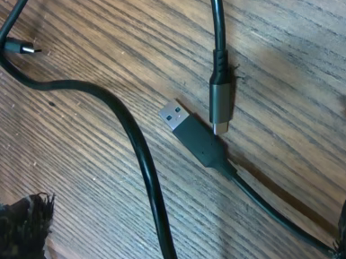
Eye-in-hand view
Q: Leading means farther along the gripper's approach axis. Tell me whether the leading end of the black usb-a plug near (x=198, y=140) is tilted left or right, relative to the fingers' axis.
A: left
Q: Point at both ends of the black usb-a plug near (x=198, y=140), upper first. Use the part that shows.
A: (x=165, y=105) and (x=233, y=175)
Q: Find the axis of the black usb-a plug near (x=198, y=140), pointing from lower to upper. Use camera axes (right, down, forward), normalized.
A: x=-0.69, y=-0.72, z=0.12
